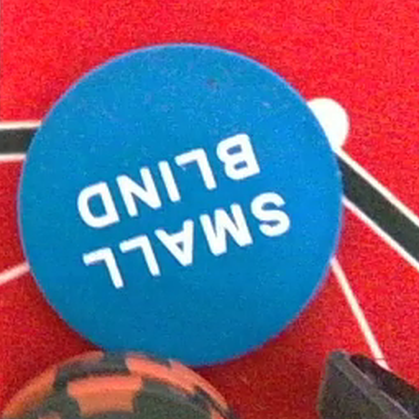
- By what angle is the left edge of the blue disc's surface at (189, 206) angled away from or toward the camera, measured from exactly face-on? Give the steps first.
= Normal (right, down, forward): x=0.12, y=0.09, z=-0.99
Result: Toward the camera by 5°.
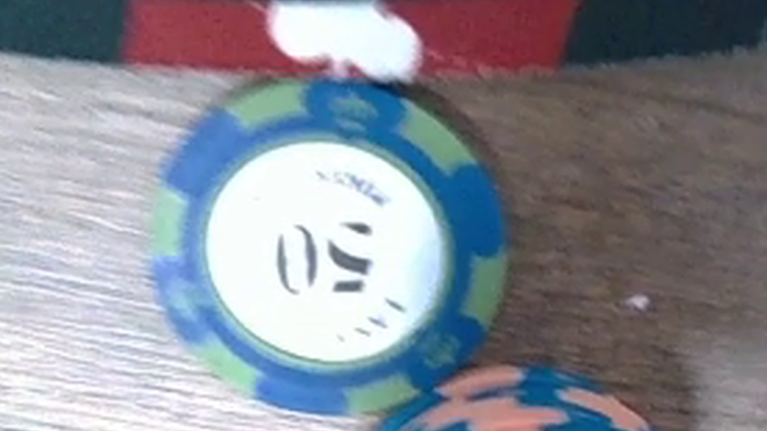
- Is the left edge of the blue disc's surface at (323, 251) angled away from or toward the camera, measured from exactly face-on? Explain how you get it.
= Normal (right, down, forward): x=-0.10, y=0.31, z=-0.95
Result: Away from the camera.
